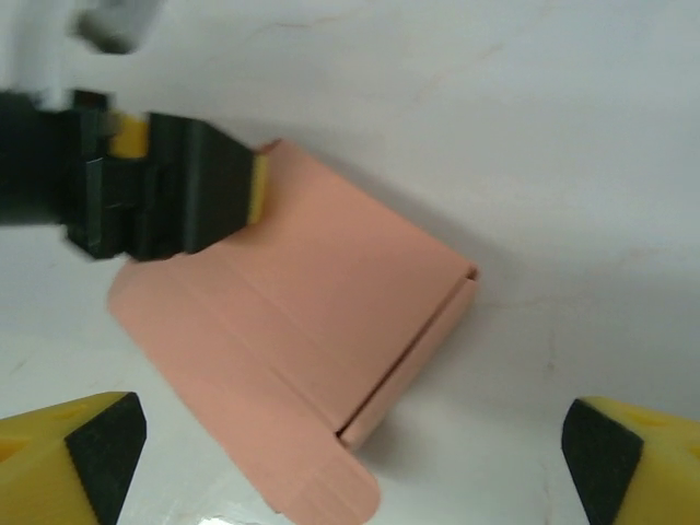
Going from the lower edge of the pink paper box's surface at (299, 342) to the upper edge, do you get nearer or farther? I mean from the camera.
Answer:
farther
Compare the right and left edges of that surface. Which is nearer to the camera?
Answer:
right
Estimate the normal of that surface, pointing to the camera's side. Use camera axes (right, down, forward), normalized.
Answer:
x=-0.15, y=-0.33, z=-0.93
